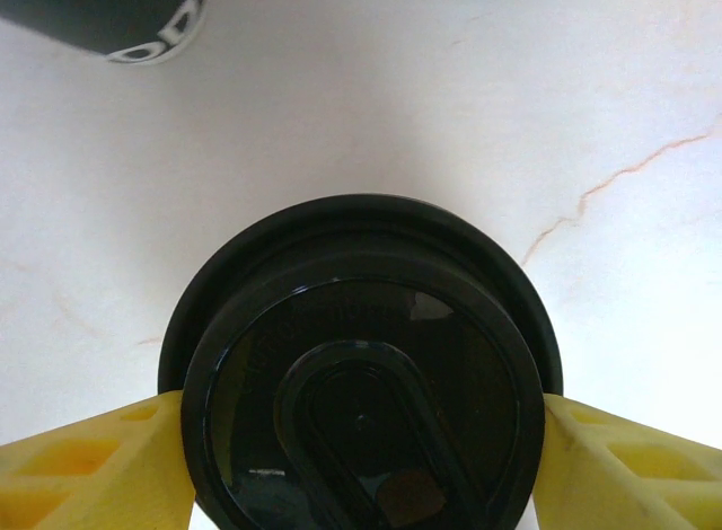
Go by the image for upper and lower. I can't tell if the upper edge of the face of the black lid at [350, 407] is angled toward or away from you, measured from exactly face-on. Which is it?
Toward me

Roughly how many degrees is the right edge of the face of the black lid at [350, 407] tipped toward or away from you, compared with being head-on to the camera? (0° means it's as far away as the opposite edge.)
Away from me by 4°

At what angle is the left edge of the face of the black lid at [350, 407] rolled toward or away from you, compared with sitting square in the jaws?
Toward me by 5°

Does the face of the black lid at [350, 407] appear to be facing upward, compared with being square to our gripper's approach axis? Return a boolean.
True

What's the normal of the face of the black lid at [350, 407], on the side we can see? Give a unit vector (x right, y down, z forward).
x=0.08, y=0.13, z=-0.99

